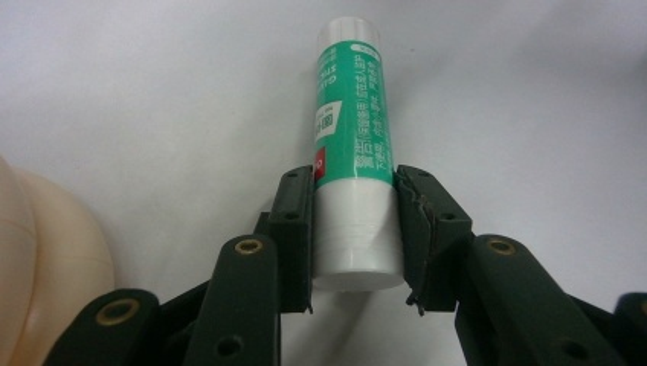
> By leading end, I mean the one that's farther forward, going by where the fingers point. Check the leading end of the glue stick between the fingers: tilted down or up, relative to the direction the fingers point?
up
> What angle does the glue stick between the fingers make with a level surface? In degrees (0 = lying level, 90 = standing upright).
2°
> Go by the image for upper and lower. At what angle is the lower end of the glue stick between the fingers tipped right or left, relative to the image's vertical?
right by 1°
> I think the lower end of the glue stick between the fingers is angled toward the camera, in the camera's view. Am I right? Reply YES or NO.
YES
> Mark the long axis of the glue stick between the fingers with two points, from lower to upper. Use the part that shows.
(354, 290) and (347, 17)
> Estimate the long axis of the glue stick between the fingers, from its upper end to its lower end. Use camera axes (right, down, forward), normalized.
[-0.01, 0.90, -0.43]
